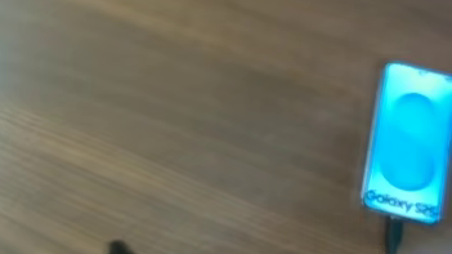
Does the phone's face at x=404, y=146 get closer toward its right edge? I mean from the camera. no
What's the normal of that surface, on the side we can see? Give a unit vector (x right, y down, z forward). [0.39, -0.13, -0.91]
